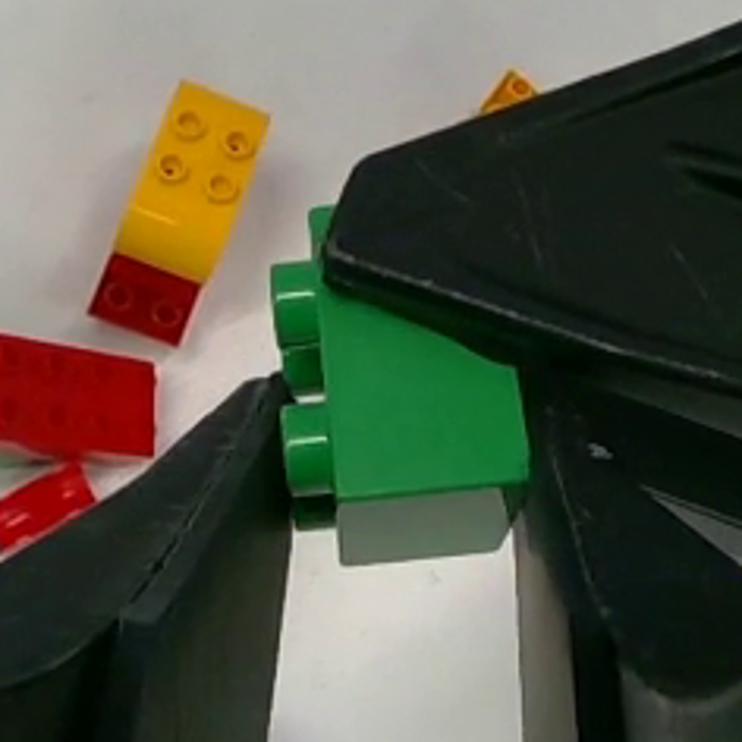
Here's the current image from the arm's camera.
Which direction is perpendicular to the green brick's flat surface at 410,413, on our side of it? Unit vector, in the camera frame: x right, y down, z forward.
(-0.16, -0.13, -0.98)
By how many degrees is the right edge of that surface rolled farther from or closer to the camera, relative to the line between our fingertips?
6° closer
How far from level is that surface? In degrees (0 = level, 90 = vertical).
28°
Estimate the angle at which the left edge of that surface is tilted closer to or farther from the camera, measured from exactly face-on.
8° farther
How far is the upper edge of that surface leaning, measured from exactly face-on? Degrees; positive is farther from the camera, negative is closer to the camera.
5
